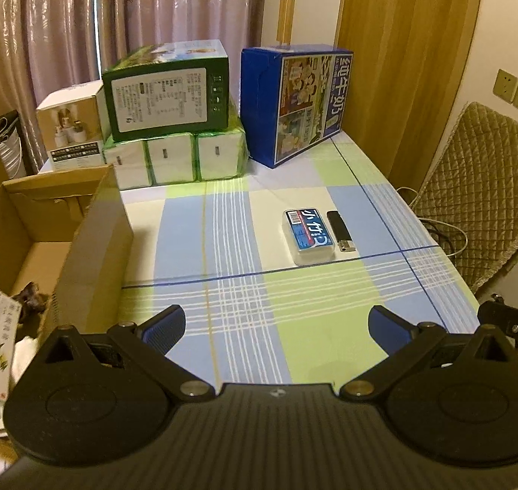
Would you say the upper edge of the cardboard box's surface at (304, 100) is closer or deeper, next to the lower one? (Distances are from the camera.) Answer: closer
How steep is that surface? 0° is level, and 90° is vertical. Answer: 88°
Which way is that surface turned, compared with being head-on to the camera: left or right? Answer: right
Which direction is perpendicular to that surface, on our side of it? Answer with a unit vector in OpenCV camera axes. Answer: (0.75, 0.49, -0.45)
